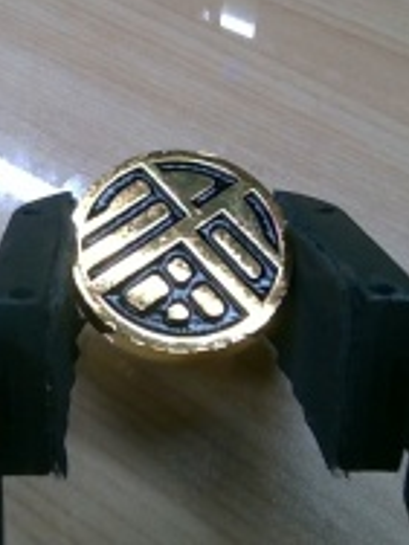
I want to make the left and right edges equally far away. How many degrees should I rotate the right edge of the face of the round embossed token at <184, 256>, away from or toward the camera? turn it toward the camera by 1°
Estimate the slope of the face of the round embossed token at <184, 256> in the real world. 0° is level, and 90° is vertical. 6°
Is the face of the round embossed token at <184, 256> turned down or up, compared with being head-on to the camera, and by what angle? up by 26°
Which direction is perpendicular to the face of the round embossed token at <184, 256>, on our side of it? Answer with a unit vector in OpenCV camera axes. x=0.04, y=-0.42, z=-0.91
